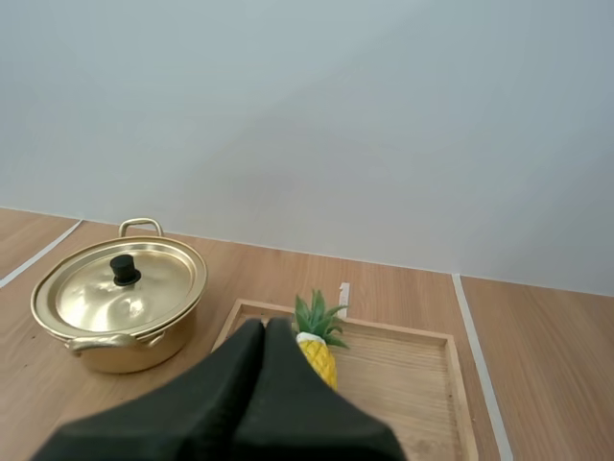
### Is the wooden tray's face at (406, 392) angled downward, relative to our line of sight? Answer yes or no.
no

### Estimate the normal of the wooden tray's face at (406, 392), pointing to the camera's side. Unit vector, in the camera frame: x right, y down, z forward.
[0.05, -0.84, -0.54]

